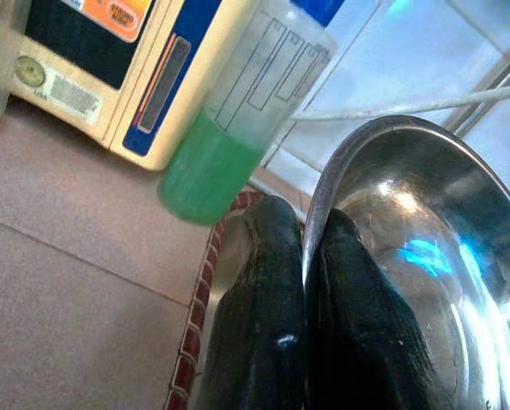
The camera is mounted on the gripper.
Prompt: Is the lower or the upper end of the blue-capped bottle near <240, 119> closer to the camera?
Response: Upper

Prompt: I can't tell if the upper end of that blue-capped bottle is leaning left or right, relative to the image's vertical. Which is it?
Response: Right

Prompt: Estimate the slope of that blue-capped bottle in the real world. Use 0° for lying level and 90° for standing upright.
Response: 86°

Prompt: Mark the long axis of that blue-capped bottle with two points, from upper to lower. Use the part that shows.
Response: <305, 11> and <181, 218>

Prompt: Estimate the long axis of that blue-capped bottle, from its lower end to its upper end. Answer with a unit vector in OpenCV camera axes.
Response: x=0.51, y=-0.74, z=-0.44

